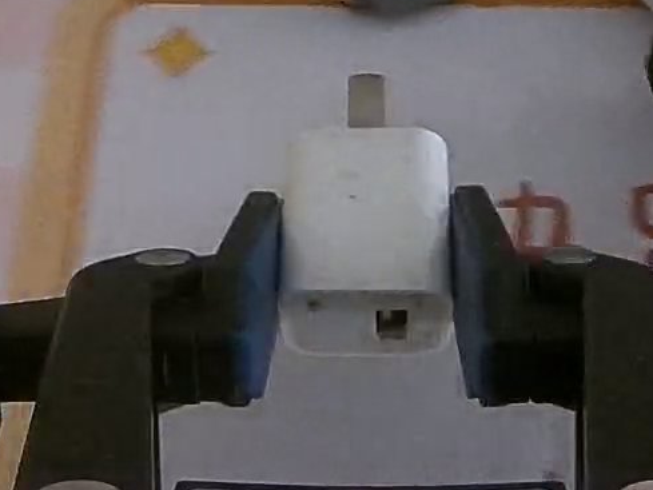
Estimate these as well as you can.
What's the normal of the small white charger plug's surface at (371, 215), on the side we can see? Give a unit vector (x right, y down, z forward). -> (-0.06, -0.48, -0.87)
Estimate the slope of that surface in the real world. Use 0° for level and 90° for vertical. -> 6°
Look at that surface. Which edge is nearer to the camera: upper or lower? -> lower
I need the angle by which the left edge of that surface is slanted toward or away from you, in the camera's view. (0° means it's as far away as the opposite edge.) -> away by 1°
